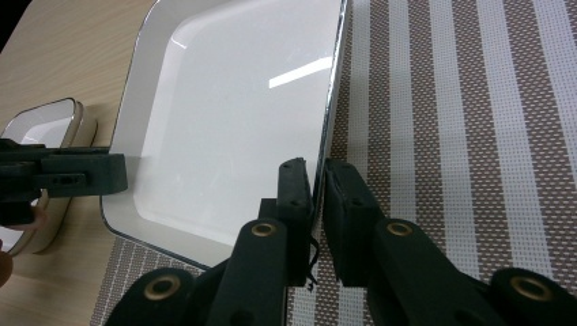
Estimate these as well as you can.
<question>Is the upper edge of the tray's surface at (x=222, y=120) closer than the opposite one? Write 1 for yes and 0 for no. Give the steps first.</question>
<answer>Normal (right, down, forward): (-0.46, -0.21, -0.86)
Result: 0</answer>
